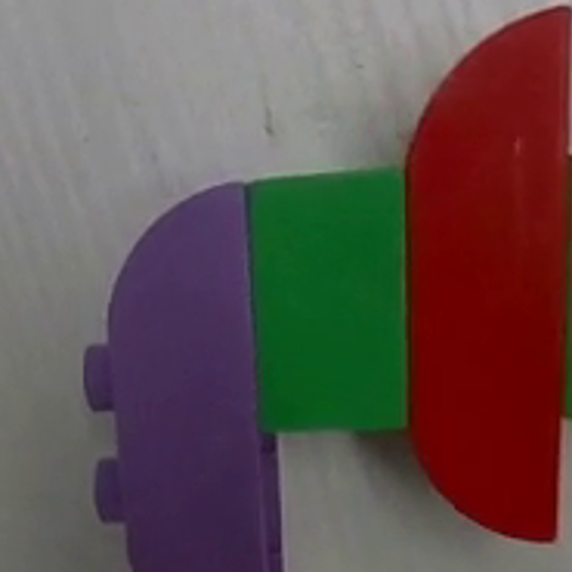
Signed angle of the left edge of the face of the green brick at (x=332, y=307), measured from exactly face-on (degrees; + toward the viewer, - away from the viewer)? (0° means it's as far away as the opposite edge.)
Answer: -3
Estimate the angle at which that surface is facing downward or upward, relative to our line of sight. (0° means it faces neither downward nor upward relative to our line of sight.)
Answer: 4° downward.
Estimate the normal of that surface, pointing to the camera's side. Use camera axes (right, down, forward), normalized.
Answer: (-0.09, 0.05, -0.99)
